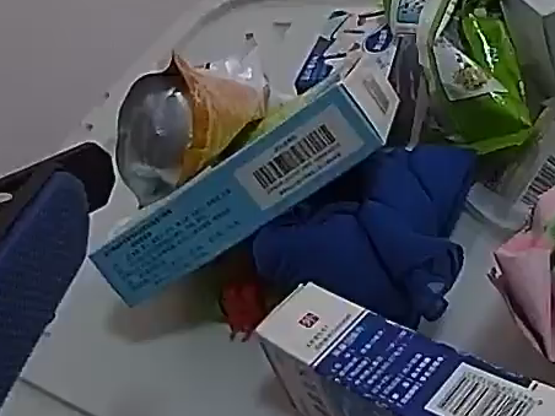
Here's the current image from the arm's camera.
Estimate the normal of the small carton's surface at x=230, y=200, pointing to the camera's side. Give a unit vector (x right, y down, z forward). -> [-0.22, 0.36, -0.91]
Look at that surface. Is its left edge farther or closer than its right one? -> Farther.
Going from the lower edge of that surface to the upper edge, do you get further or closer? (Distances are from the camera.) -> Closer.
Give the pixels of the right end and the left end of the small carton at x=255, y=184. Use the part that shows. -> x=402, y=81 and x=106, y=281
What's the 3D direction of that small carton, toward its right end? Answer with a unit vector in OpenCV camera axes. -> [0.77, -0.52, -0.38]
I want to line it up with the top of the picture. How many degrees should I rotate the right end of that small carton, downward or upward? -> Turn it down by 34 degrees.
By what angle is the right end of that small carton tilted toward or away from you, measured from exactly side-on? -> Toward by 24 degrees.
